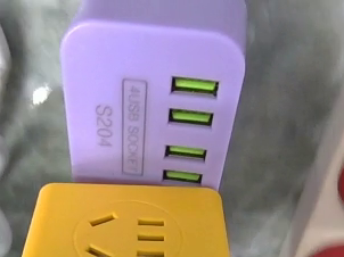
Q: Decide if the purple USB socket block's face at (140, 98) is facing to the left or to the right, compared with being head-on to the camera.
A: to the left
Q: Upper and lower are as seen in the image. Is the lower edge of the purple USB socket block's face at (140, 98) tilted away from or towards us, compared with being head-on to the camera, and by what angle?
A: 28° away from us
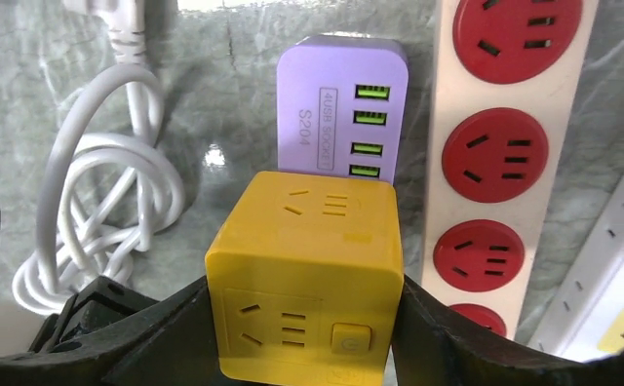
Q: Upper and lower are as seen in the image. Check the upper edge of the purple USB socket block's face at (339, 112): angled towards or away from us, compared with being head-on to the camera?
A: towards us
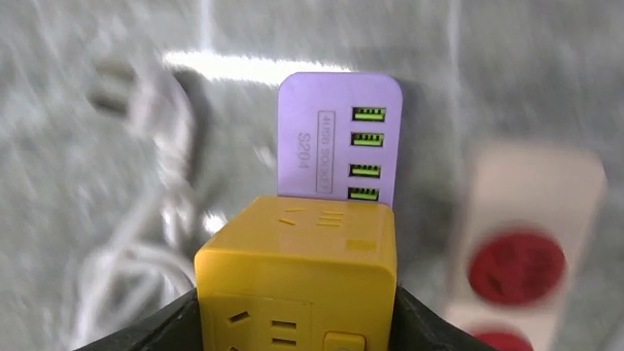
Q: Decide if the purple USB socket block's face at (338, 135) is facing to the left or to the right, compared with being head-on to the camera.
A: to the left
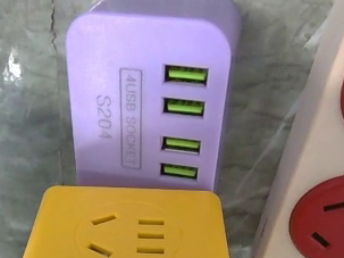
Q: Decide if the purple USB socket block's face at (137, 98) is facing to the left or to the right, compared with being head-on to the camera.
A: to the left
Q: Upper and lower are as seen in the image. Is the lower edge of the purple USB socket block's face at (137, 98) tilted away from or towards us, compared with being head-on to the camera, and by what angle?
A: 23° away from us
